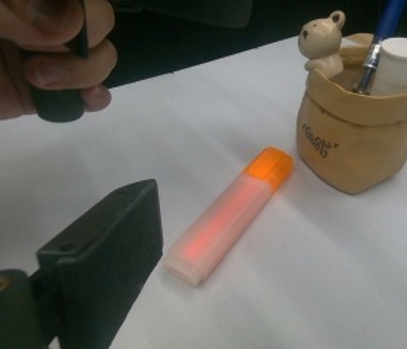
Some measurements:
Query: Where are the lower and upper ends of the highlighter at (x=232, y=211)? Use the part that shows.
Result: (x=177, y=277) and (x=283, y=150)
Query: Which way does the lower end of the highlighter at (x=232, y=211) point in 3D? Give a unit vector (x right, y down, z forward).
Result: (-0.62, 0.60, -0.51)
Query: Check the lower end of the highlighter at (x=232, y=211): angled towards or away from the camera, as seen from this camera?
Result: Towards
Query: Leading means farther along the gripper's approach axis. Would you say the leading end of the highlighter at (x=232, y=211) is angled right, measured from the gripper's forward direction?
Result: Yes
